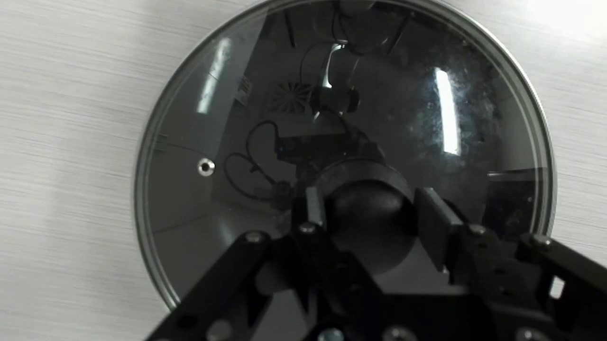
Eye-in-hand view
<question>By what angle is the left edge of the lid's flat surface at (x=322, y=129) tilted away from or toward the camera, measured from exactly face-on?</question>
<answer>toward by 3°</answer>
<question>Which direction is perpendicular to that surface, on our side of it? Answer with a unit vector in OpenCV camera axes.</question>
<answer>[0.01, 0.14, -0.99]</answer>
